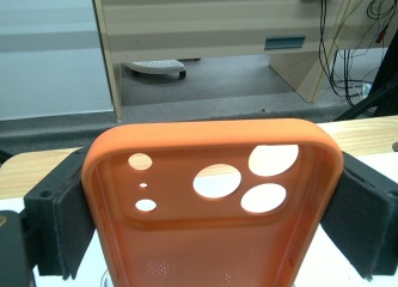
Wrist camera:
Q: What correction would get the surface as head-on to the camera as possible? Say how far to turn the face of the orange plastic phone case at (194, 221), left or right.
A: turn it left by 7 degrees
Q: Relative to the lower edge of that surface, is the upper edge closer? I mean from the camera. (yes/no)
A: yes
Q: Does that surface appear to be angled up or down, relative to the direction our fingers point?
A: down
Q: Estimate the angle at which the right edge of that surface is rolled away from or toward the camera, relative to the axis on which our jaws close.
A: away from the camera by 3 degrees
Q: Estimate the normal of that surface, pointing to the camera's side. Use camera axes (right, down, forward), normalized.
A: (0.11, 0.48, -0.87)
